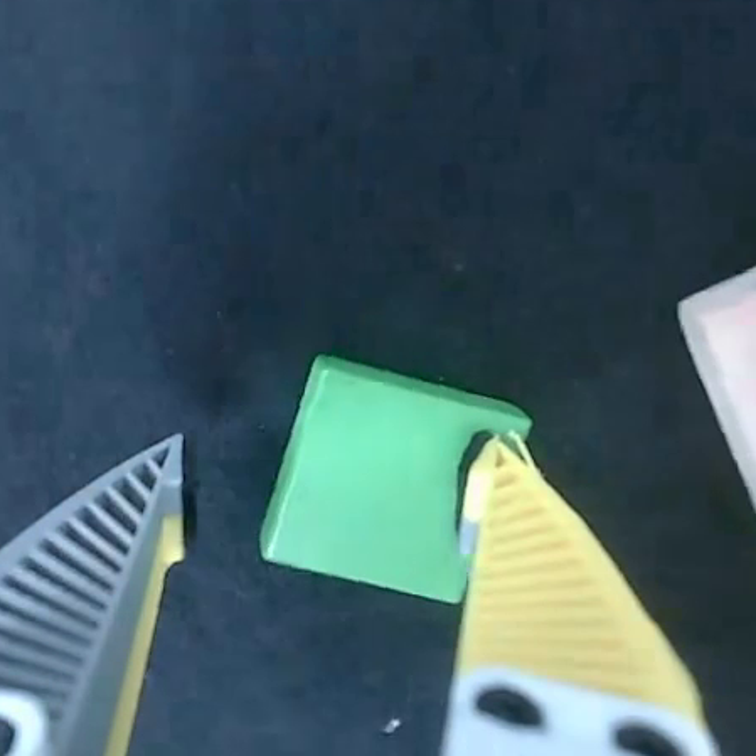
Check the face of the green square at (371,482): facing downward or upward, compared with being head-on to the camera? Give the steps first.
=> Normal (right, down, forward): [0.10, 0.25, -0.96]
Result: down
